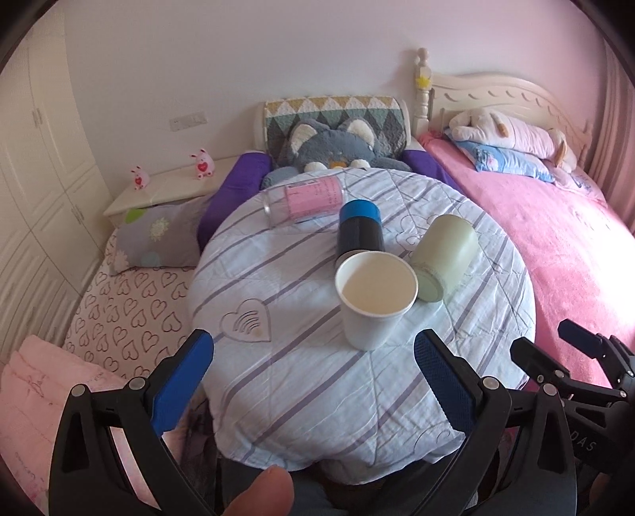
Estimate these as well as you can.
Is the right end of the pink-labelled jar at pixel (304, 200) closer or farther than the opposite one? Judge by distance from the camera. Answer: farther
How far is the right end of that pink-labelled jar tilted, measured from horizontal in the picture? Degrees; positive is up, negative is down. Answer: 14
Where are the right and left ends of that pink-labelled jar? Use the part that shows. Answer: (344, 191) and (264, 211)
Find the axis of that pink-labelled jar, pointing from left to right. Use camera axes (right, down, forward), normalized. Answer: x=0.95, y=-0.27, z=0.13
